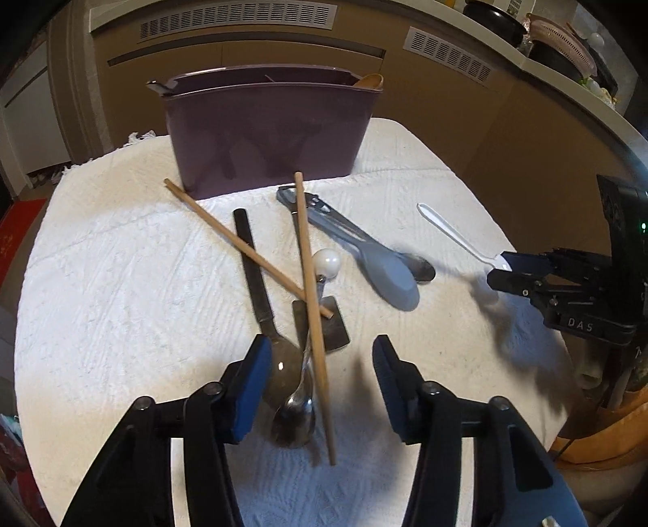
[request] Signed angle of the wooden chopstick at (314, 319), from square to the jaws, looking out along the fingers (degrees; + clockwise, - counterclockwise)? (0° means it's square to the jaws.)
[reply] -10
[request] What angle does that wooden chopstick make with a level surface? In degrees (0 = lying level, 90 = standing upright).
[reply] 3°
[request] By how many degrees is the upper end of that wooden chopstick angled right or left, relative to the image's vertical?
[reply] Left by 7°
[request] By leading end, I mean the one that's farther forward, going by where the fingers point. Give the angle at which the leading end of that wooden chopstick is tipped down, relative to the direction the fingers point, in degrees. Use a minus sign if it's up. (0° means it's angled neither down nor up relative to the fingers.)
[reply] -47
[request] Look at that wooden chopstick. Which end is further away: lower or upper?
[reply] Upper
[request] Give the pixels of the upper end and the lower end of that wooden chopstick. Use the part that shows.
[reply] (297, 171) and (333, 465)
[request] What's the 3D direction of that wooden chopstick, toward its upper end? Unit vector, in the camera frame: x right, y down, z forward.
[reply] [-0.13, -0.86, 0.50]
